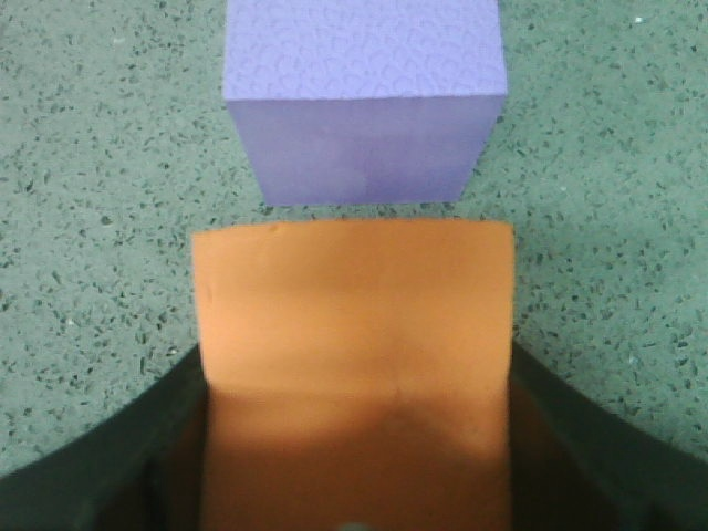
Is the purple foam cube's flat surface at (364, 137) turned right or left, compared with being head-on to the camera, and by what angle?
2° right
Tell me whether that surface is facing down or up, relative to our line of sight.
down
